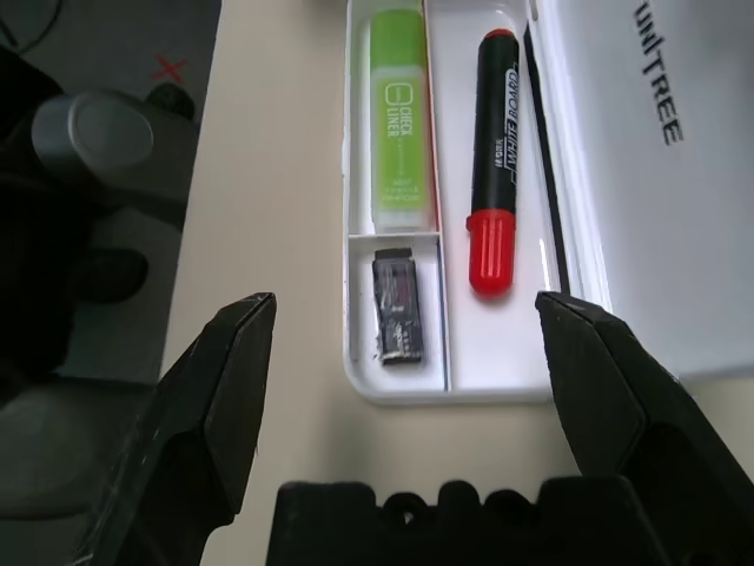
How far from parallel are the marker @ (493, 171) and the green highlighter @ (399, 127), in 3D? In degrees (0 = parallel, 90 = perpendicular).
7 degrees
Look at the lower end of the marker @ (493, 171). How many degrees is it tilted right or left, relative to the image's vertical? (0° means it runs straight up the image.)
2 degrees left
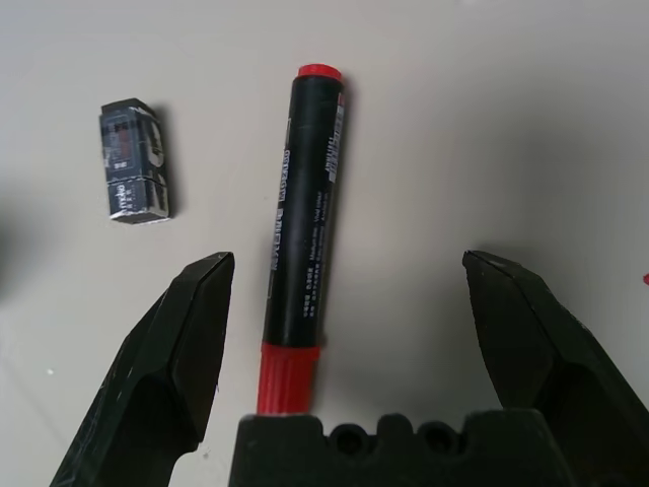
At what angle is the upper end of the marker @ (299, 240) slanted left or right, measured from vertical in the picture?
6 degrees right
